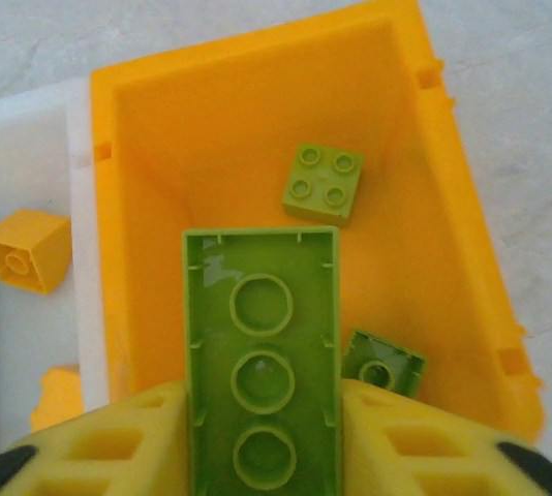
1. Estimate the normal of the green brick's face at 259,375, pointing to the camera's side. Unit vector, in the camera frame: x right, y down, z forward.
x=-0.06, y=-0.04, z=-1.00
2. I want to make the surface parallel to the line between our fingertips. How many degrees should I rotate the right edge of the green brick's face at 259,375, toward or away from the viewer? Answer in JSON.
{"turn": "away", "degrees": 5}
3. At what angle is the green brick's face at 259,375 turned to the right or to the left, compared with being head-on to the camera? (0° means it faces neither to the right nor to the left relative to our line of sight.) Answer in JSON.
{"direction": "left", "degrees": 6}
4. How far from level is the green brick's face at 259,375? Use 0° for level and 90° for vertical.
10 degrees
